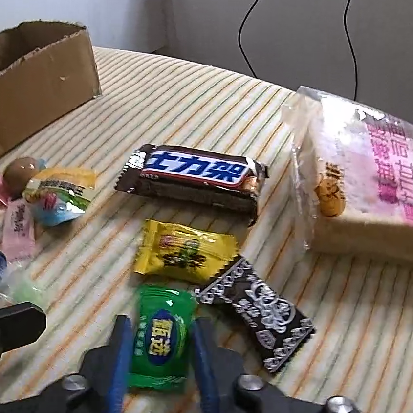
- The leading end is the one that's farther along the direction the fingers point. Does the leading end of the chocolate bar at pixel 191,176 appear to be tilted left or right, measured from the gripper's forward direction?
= Left
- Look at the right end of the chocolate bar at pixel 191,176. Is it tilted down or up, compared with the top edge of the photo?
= Down
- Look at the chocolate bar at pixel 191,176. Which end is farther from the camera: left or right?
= Left
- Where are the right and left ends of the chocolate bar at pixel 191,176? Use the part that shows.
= 266,190 and 116,166
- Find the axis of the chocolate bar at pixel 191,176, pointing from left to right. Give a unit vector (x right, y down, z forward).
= x=0.96, y=0.19, z=-0.19
